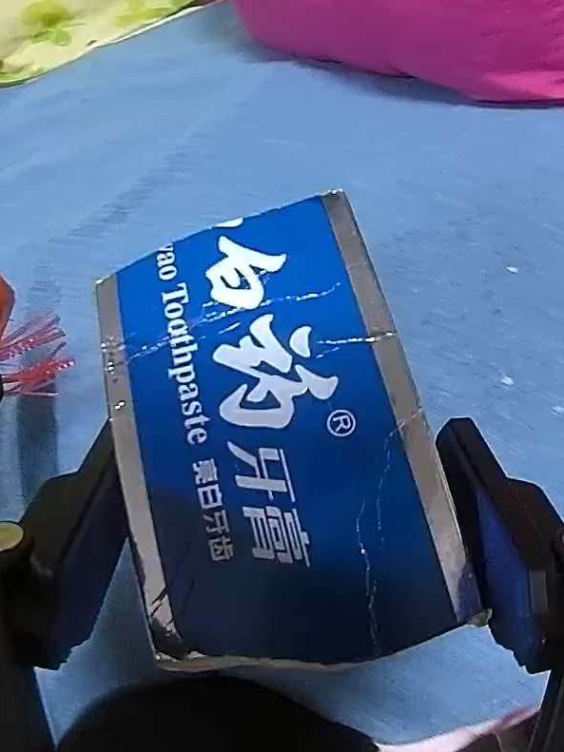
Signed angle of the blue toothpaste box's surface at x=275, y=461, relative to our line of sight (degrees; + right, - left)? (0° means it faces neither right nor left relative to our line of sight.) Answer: -7
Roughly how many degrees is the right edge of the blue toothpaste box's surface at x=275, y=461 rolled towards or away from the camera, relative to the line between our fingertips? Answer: 6° towards
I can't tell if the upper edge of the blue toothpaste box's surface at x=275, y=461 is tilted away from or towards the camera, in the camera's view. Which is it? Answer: away
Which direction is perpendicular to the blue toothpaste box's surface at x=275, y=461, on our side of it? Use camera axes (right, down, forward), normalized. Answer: [-0.10, -0.37, -0.92]
